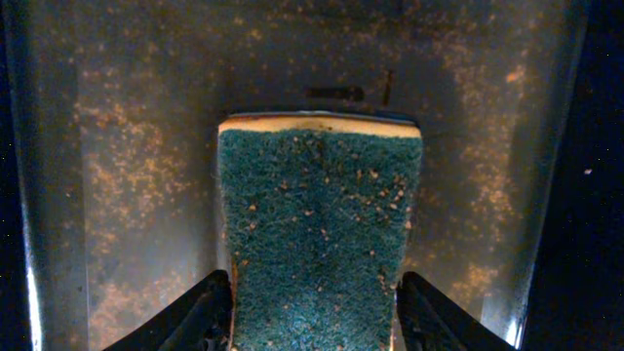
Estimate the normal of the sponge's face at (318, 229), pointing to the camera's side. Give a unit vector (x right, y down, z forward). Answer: [0.01, 0.16, -0.99]
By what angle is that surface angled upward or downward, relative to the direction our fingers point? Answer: 17° upward
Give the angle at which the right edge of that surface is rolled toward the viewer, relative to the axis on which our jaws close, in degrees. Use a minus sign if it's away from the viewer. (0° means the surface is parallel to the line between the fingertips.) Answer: -1
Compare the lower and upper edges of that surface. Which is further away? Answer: The lower edge
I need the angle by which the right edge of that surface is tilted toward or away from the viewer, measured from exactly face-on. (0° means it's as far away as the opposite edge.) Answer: 1° away from the viewer
